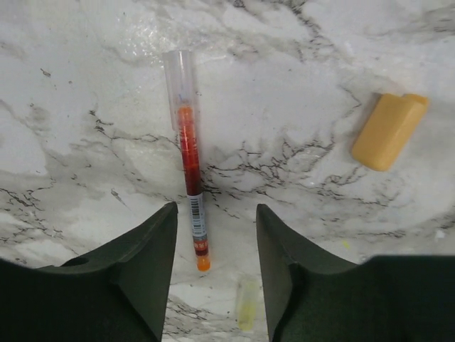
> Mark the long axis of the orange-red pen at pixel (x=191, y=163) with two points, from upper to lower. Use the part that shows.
(x=176, y=50) and (x=205, y=271)
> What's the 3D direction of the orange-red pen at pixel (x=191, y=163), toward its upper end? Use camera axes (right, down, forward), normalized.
[-0.09, -0.96, -0.25]
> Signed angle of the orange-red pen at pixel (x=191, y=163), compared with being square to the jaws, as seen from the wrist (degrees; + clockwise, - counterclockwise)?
-6
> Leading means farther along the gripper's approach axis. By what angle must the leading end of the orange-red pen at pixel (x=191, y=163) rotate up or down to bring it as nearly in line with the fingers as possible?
turn it down by 55 degrees
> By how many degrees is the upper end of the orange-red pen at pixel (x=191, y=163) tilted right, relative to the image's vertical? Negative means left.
-7
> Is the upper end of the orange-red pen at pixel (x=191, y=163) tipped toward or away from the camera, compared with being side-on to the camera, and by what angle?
toward by 14 degrees
